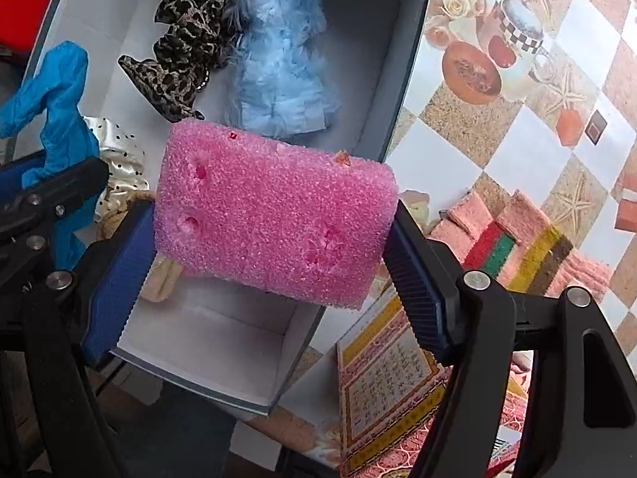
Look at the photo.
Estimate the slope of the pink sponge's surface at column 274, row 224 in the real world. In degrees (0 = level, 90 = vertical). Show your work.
Normal (right, down, forward): [-0.01, 0.37, -0.93]
Up: [-0.01, 0.29, -0.96]
Result: 5 degrees.

